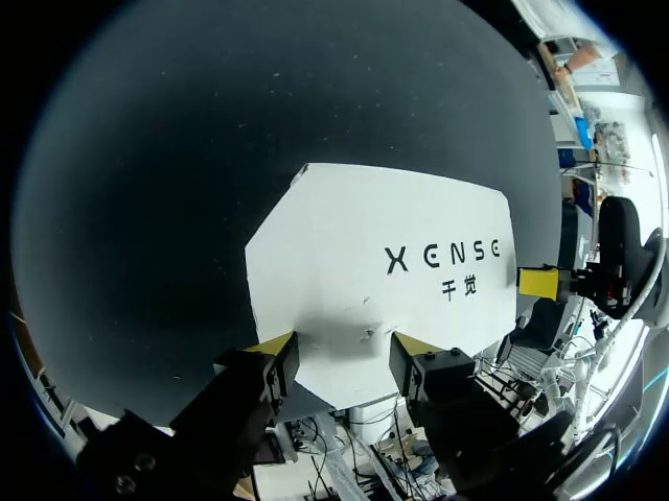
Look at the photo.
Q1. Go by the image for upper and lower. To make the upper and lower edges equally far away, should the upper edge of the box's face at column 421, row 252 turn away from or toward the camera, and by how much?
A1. turn it 1° toward the camera

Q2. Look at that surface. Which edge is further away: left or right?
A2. the right edge

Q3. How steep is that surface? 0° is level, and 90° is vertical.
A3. 10°

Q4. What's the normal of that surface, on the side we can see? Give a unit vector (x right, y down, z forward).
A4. x=0.31, y=-0.02, z=-0.95

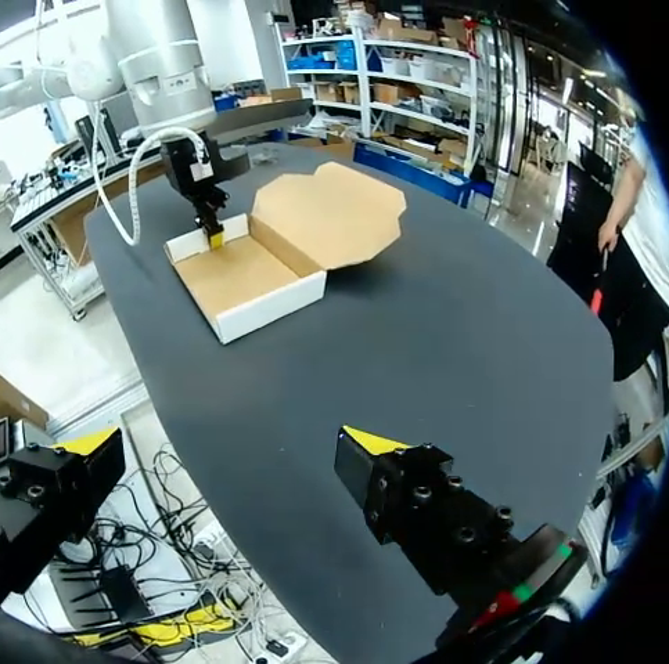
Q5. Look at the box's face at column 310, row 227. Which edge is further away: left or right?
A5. the left edge

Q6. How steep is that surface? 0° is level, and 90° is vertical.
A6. 18°

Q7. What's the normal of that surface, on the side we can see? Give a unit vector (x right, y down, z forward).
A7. x=-0.16, y=-0.46, z=-0.87

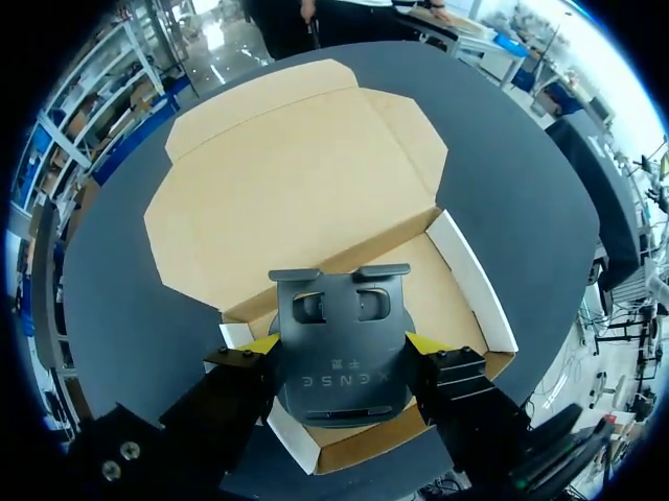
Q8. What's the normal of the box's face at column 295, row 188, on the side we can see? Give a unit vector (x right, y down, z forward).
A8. x=0.13, y=-0.02, z=-0.99

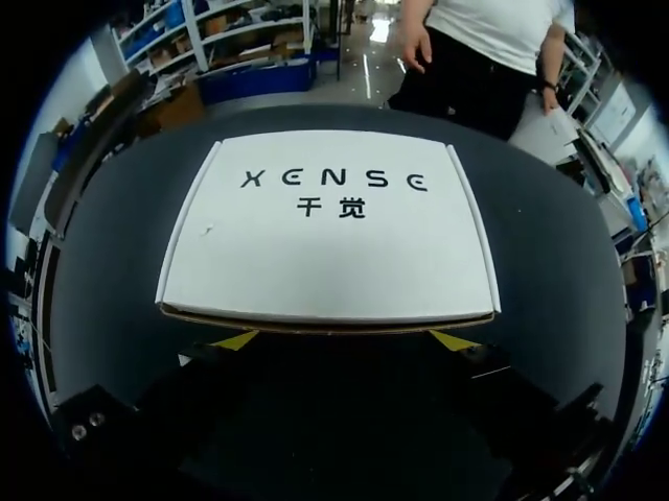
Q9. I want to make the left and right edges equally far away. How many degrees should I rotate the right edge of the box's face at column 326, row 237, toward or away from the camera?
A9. turn it 2° away from the camera

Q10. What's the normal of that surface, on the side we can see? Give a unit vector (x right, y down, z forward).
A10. x=-0.01, y=-0.47, z=-0.88

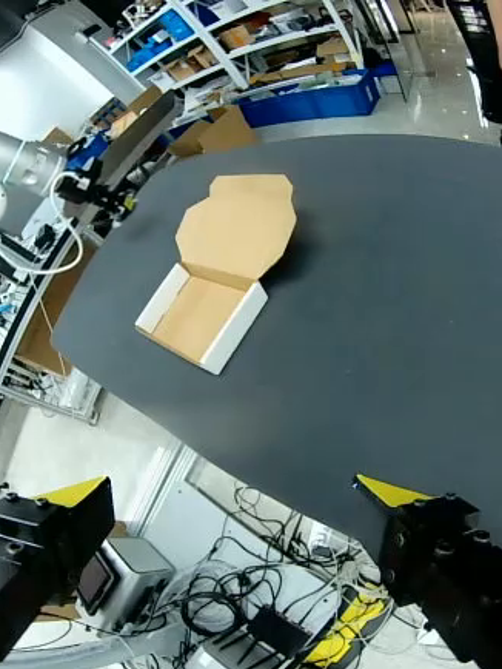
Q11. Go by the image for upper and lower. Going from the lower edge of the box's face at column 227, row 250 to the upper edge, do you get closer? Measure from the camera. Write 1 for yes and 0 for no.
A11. 0

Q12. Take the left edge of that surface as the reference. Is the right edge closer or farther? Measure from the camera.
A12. closer

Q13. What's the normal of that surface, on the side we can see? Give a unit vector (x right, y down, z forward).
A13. x=-0.59, y=-0.18, z=-0.78

